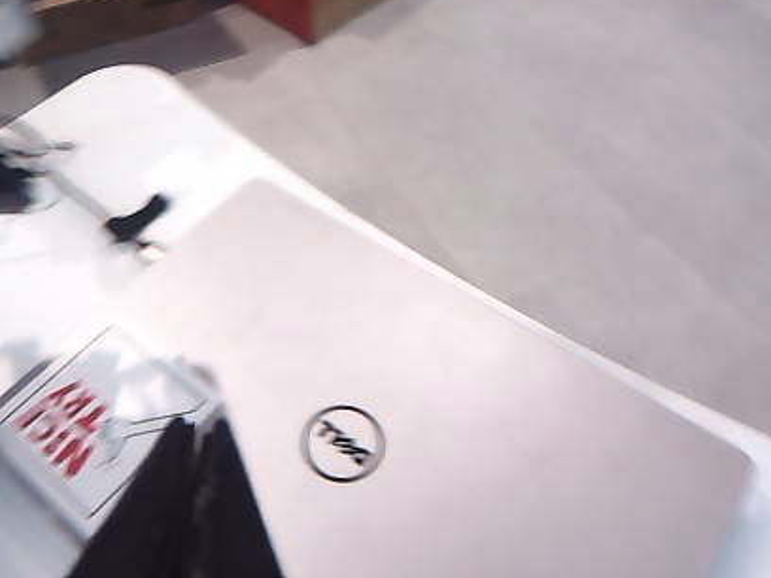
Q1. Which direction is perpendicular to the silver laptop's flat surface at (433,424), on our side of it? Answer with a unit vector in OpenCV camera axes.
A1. x=0.02, y=-0.60, z=-0.80

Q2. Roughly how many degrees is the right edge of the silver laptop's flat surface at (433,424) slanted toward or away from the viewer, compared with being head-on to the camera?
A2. 4 deg away from the viewer.

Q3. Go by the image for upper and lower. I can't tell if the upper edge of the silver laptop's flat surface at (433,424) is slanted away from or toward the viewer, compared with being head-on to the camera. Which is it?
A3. Away from the viewer.

